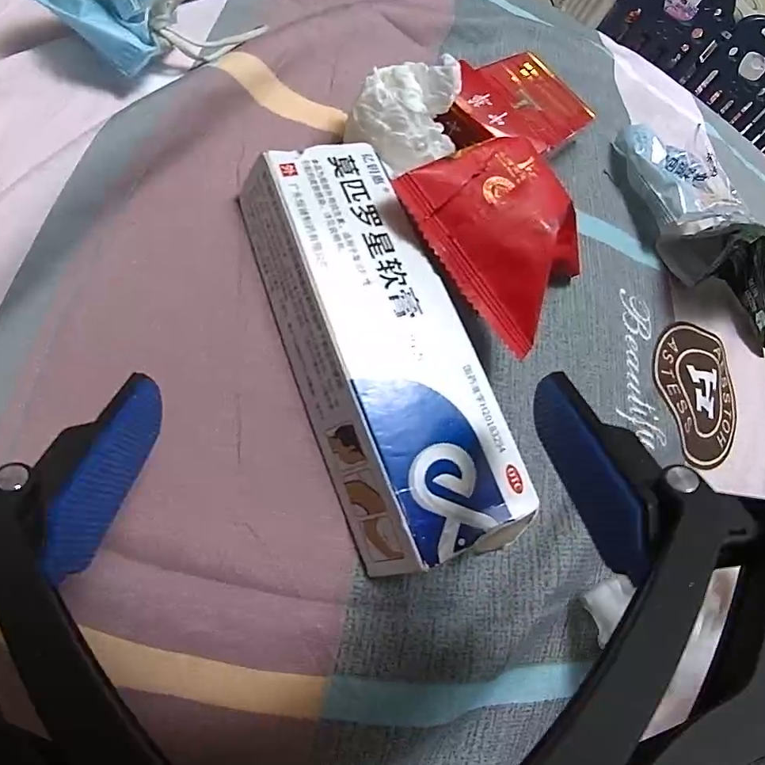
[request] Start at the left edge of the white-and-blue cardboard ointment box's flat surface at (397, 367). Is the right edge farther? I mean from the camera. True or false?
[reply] true
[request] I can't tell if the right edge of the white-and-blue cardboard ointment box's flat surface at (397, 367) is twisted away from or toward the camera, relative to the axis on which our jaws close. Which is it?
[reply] away from the camera
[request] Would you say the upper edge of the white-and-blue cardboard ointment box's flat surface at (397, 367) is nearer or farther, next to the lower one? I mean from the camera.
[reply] farther
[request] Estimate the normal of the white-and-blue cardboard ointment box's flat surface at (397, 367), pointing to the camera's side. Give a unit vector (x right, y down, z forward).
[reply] (0.35, -0.24, -0.91)
